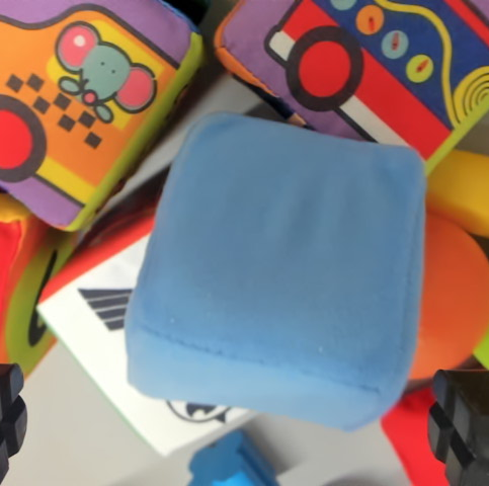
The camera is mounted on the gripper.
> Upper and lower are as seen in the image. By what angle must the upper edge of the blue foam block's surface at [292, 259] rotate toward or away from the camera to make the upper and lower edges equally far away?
turn it toward the camera by 13°
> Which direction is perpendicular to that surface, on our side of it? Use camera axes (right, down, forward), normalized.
x=0.06, y=-0.26, z=-0.96
